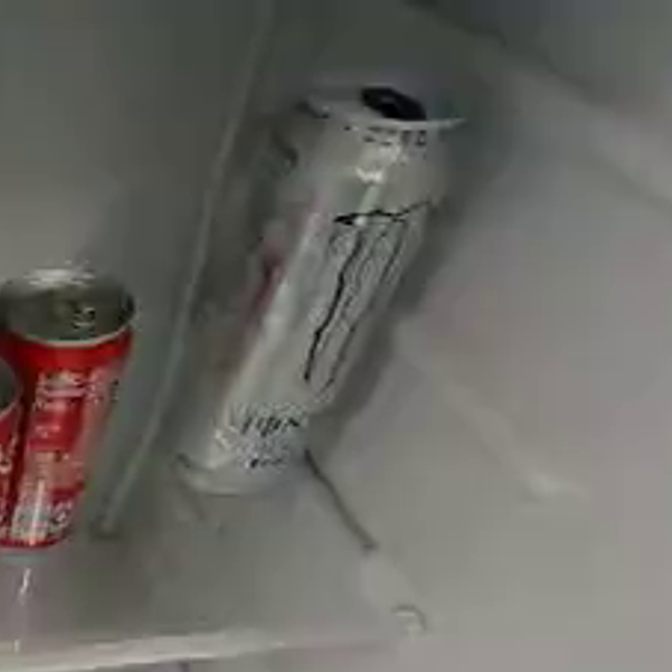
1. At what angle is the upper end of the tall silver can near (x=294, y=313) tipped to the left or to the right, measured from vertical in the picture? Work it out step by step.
Ends: upper (x=388, y=84); lower (x=216, y=494)
Result: 23° to the right
